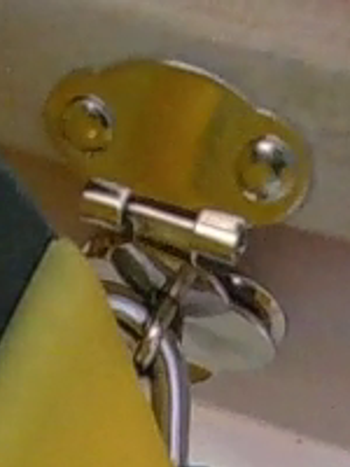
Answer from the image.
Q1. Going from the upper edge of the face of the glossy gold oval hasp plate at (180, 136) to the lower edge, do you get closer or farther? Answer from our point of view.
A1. farther

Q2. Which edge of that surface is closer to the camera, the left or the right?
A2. the right edge

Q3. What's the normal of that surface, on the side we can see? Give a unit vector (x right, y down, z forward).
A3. [-0.32, 0.50, -0.80]

